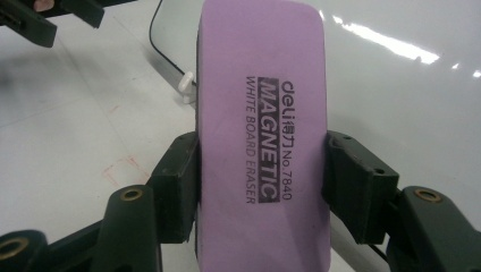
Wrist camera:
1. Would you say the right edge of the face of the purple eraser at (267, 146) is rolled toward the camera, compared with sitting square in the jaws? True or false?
false
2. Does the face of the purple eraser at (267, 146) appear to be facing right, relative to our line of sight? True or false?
true
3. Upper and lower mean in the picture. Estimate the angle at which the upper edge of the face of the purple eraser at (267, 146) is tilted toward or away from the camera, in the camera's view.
0°
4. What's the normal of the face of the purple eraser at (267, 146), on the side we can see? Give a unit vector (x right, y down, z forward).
(0.16, -0.05, -0.99)
